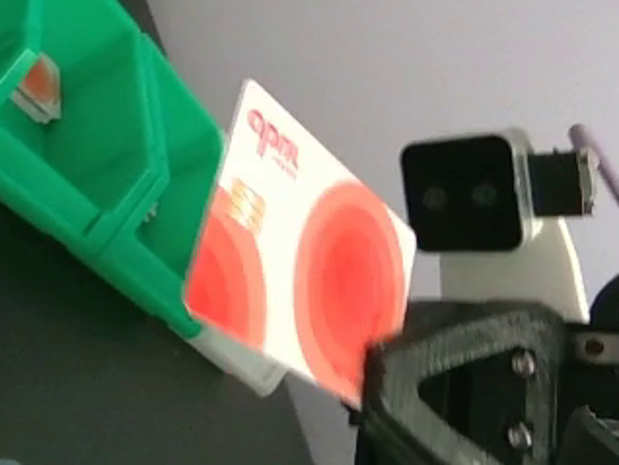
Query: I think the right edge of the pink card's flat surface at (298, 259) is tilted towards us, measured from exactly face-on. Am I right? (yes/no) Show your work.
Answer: Normal (right, down, forward): [0.81, -0.03, -0.58]
Result: No.
